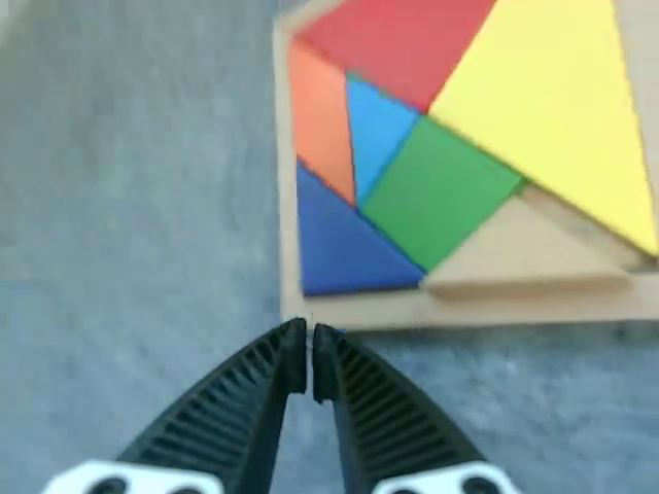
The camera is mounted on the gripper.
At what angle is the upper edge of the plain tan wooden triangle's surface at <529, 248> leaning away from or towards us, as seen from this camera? 4 deg away from us
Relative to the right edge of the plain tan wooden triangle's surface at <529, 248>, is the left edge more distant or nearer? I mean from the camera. more distant
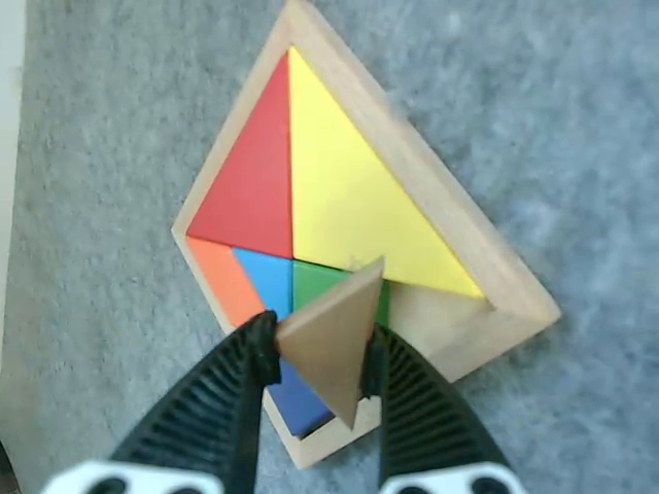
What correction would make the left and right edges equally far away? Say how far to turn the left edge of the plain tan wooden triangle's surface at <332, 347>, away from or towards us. turn it 3 deg towards us
